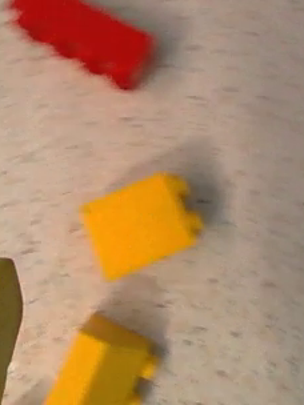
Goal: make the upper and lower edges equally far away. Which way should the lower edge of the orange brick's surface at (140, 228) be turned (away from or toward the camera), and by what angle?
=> turn it toward the camera by 3°
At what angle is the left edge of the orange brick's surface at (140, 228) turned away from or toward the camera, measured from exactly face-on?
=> away from the camera by 5°
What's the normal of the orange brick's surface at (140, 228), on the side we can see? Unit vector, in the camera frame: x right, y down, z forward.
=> [-0.07, 0.00, -1.00]
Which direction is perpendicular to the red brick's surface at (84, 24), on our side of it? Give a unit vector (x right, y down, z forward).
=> [-0.07, 0.04, -1.00]
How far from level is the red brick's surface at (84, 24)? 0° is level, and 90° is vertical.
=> 2°
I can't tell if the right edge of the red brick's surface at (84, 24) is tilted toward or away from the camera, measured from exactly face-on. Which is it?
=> toward the camera
